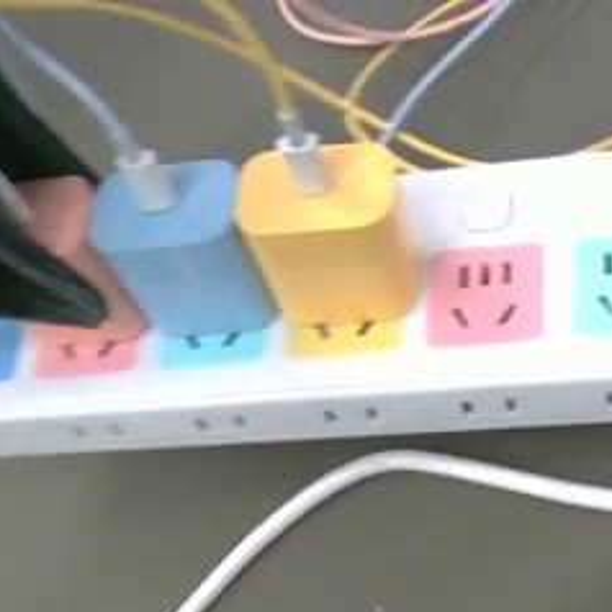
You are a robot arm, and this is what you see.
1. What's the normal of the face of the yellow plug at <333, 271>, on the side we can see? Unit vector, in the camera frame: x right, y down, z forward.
x=-0.05, y=0.79, z=-0.61
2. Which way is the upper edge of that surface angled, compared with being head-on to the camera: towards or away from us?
Towards
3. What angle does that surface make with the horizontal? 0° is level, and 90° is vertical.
88°
